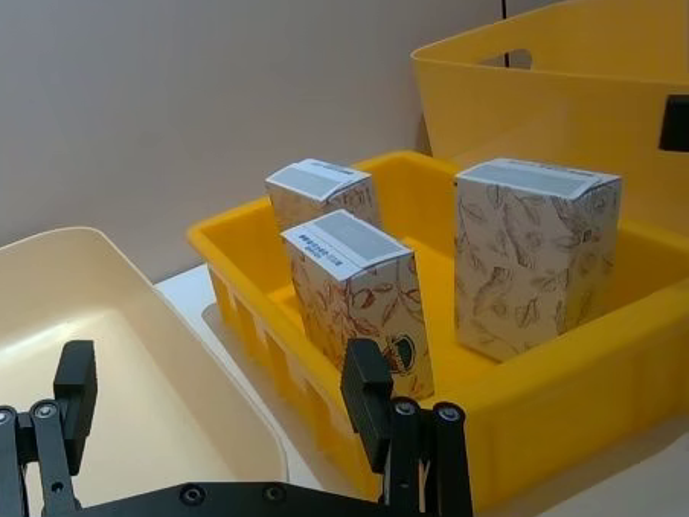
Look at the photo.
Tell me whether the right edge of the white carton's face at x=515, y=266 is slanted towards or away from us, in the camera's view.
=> towards
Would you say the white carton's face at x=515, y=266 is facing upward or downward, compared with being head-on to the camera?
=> down
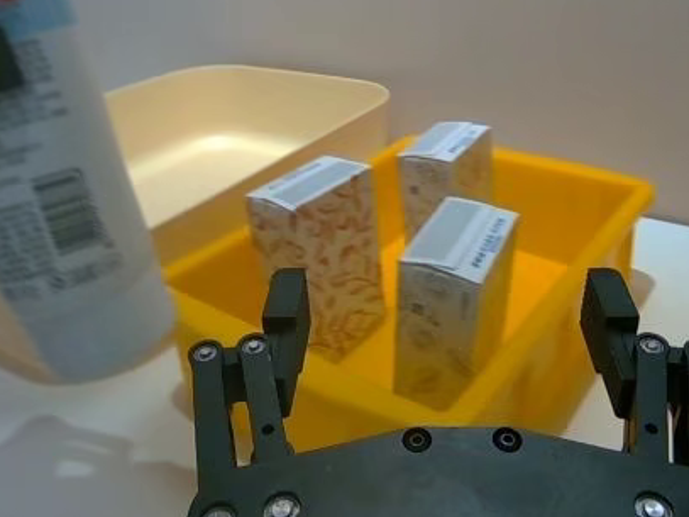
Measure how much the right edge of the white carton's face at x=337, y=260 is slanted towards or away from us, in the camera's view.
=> away by 50 degrees
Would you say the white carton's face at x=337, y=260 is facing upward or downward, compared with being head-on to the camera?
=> down
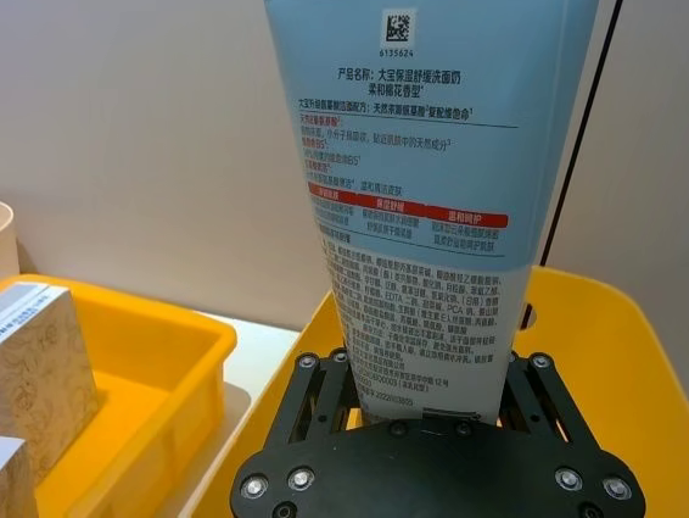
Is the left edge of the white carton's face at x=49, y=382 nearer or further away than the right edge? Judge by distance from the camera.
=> nearer
